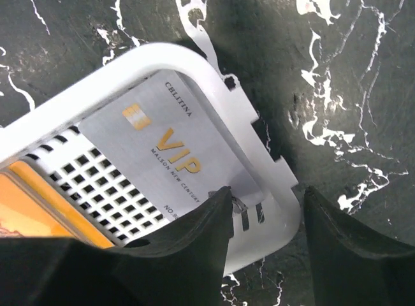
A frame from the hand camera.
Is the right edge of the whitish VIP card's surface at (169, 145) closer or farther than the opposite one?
closer

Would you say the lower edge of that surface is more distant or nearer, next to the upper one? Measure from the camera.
more distant

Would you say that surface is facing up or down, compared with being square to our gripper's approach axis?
up

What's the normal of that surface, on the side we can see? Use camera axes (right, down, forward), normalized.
x=-0.09, y=0.46, z=-0.88

